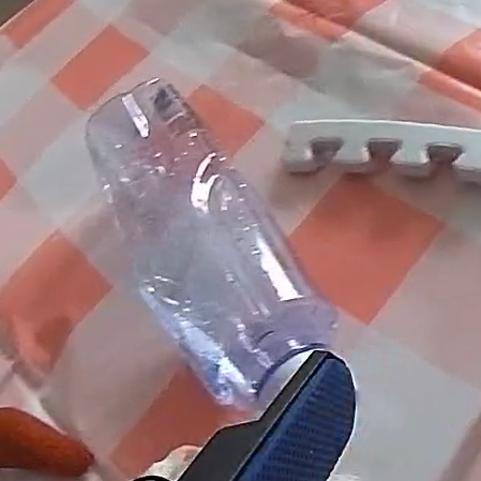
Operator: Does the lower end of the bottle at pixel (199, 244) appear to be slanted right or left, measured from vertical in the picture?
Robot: Right
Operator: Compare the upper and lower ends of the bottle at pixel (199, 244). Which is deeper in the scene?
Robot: Upper
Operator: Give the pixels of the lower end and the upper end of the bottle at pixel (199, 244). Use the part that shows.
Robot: (287, 390) and (127, 90)
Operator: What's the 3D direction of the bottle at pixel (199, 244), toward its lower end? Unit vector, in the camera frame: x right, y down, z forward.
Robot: [0.42, 0.67, -0.61]
